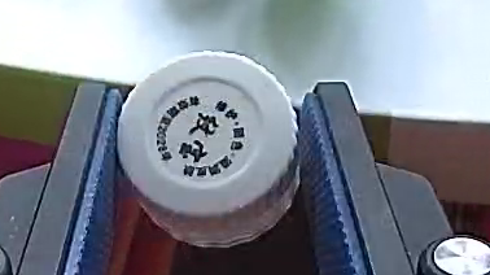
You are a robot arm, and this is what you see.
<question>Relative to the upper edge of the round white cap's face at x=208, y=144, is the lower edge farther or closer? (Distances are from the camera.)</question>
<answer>closer</answer>
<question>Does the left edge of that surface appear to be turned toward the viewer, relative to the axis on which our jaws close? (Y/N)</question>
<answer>N</answer>
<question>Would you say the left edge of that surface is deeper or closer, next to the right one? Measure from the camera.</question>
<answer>deeper</answer>
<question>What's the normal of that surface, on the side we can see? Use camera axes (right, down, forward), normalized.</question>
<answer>(-0.10, -0.21, -0.97)</answer>
